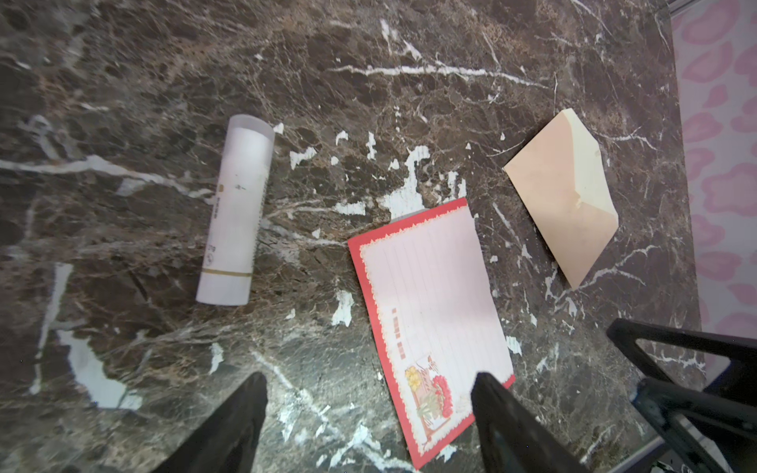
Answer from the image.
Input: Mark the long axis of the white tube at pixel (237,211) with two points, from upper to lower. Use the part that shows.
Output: (253,117) and (220,305)
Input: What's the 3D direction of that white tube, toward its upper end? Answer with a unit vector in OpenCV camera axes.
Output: x=0.11, y=-0.98, z=0.14
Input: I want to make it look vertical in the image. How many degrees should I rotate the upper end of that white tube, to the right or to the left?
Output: Turn it 10° to the left
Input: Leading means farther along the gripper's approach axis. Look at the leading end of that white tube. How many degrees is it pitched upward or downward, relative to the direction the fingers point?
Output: 56° upward
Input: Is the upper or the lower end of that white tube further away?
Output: The upper end
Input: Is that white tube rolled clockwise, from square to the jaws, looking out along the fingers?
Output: Yep
